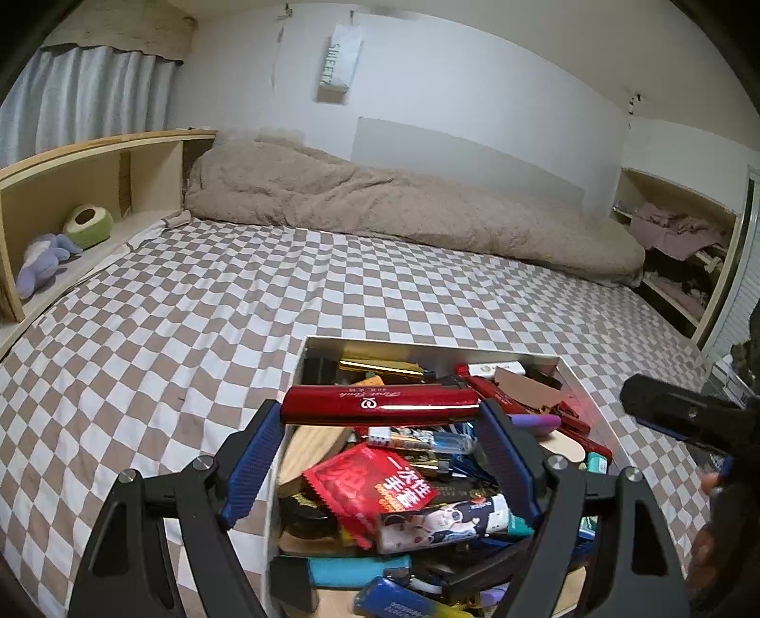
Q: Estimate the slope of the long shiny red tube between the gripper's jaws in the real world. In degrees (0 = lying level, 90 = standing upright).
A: 15 deg.
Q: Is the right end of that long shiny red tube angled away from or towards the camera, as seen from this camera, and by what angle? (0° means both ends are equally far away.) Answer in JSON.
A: {"direction": "towards", "degrees": 2}
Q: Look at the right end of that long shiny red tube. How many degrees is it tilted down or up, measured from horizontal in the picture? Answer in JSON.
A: {"direction": "none", "degrees": 0}
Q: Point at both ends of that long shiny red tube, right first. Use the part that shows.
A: <478, 404> and <280, 403>
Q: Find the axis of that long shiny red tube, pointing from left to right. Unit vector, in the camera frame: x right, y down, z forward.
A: [1.00, -0.01, -0.04]
